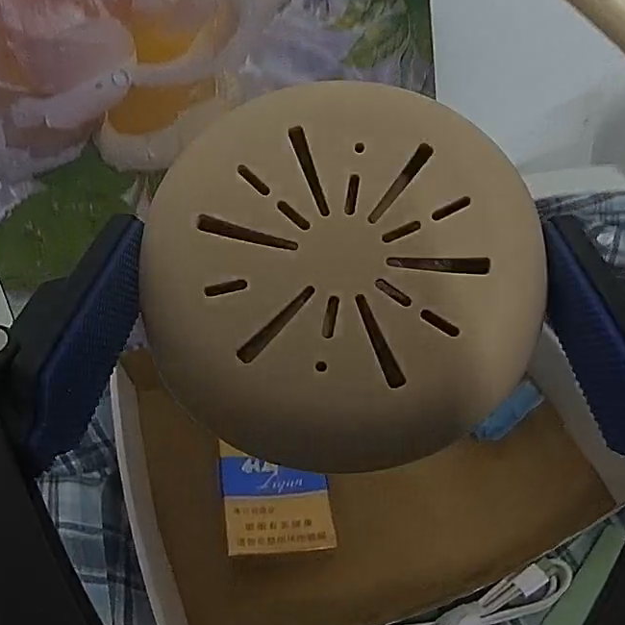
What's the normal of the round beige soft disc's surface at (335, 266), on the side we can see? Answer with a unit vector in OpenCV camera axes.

(-0.04, -0.23, -0.97)

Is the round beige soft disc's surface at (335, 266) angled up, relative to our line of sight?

yes

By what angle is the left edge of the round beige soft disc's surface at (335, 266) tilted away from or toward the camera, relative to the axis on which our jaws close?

0°

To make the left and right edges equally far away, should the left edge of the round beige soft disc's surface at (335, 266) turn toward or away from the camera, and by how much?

0°

